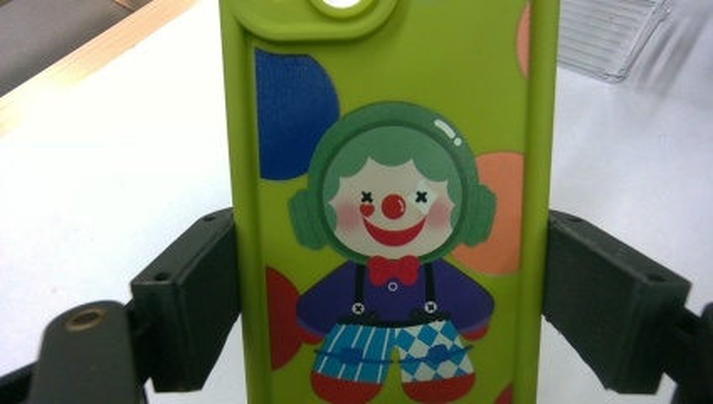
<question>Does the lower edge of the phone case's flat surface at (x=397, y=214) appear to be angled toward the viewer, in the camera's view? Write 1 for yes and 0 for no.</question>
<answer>0</answer>
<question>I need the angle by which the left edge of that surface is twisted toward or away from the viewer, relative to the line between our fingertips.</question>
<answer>away by 1 degree</answer>
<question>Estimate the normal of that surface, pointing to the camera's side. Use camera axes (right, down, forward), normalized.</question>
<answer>[-0.02, 0.18, -0.98]</answer>
